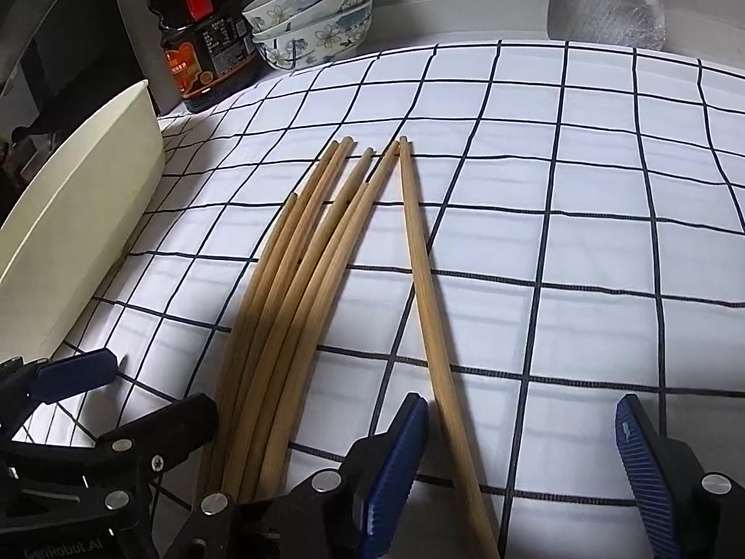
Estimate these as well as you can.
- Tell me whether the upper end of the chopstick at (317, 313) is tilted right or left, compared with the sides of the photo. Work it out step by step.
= Ends: upper (398, 136); lower (266, 500)
Result: right
